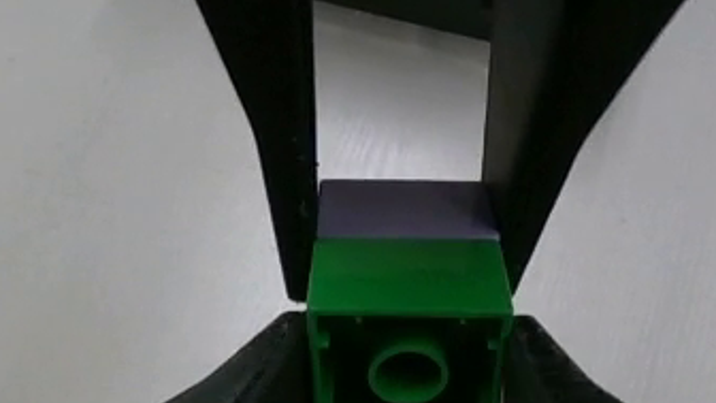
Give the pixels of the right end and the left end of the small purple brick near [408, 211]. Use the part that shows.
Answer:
[497, 210] and [318, 211]
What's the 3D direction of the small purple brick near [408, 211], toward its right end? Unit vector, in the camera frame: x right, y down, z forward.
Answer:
(1.00, -0.01, 0.00)
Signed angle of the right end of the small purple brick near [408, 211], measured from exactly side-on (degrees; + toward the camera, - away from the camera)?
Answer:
-3
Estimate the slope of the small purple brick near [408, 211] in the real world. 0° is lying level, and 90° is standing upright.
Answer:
8°.
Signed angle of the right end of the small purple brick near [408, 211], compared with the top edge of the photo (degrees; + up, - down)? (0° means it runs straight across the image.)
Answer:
0
